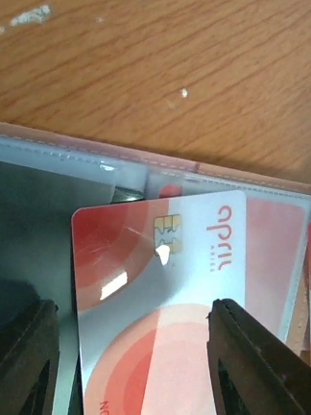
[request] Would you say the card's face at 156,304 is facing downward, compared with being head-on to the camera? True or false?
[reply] True.
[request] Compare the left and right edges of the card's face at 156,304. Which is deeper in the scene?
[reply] The right edge.
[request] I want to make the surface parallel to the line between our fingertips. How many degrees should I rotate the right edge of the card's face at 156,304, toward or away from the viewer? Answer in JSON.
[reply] {"turn": "toward", "degrees": 24}
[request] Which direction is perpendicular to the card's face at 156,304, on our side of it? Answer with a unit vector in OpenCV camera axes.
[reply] x=0.47, y=0.18, z=-0.87
